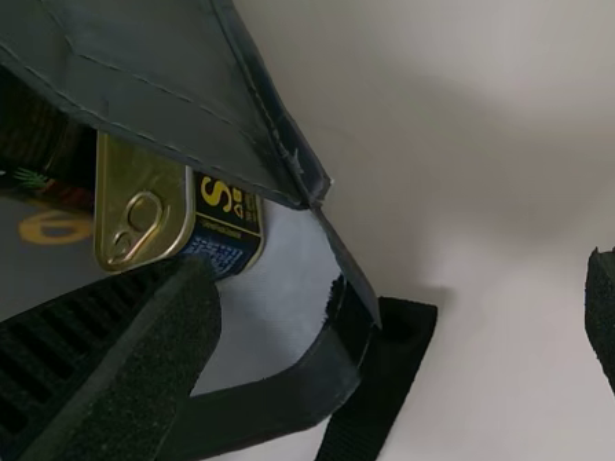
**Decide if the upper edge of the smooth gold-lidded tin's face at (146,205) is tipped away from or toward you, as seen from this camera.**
Away from me

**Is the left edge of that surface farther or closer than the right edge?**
Farther

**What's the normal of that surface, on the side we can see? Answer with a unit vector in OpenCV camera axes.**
[-0.57, -0.25, -0.78]

